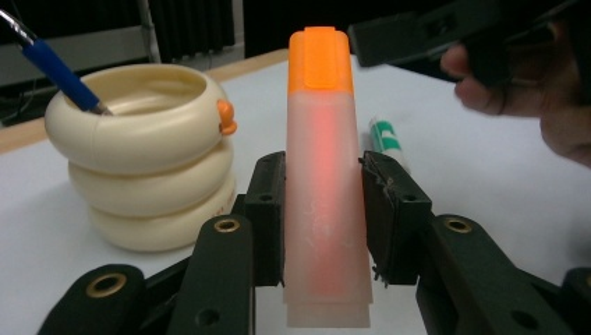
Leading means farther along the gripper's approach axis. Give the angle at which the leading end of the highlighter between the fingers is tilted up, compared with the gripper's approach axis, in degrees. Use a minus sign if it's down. 54
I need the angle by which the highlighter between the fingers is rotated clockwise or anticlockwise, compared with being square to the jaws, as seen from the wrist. anticlockwise by 2°
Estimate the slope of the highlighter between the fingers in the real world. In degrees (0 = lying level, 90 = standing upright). 34°
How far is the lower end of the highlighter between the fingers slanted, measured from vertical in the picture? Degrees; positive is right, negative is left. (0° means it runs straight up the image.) 3
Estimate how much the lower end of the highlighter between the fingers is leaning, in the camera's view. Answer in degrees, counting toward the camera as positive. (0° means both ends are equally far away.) 21
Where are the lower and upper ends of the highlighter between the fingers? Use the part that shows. (330, 327) and (314, 26)
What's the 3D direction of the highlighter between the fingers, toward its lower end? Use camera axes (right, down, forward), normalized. x=0.02, y=0.95, z=-0.32
